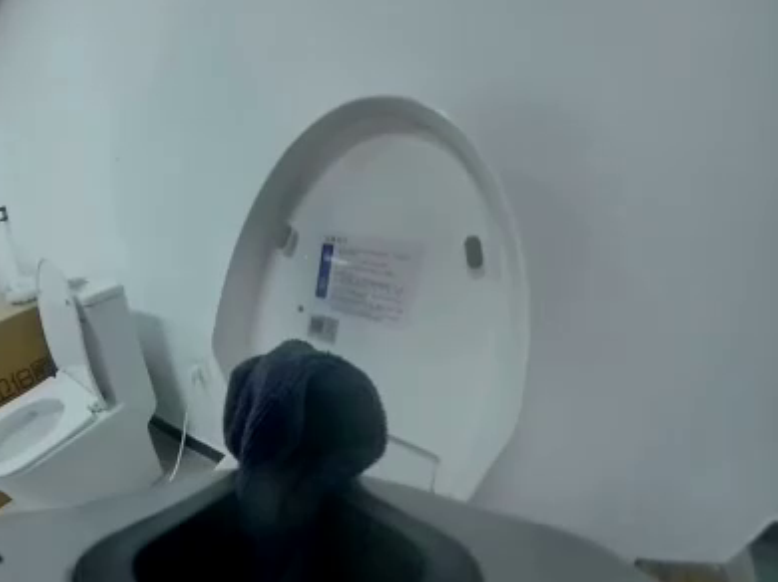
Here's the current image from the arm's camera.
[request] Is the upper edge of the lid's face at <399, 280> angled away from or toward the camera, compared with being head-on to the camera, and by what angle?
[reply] toward by 7 degrees
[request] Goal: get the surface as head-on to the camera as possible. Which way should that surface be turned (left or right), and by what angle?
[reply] turn it right by 13 degrees
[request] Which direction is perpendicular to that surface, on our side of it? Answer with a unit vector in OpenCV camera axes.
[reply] x=-0.26, y=0.15, z=-0.95
